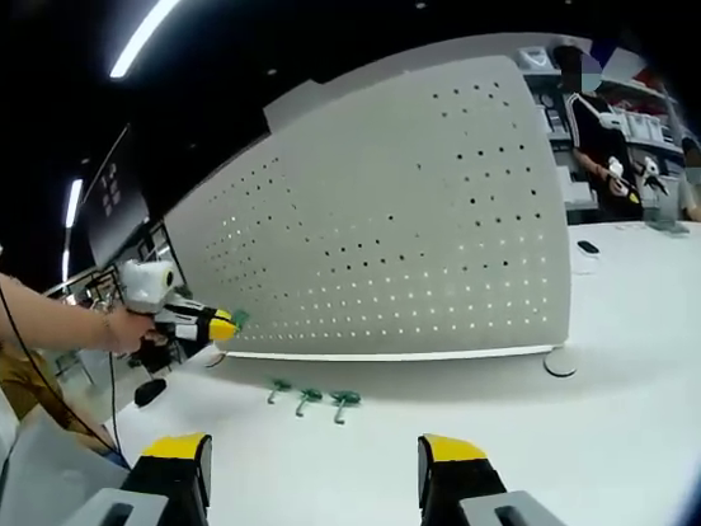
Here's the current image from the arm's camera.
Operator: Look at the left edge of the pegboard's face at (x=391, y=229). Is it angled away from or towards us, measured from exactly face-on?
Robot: Away from us.
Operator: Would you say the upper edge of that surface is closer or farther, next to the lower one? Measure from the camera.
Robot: Closer.
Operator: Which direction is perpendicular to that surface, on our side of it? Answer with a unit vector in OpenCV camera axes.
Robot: (-0.39, 0.29, -0.87)
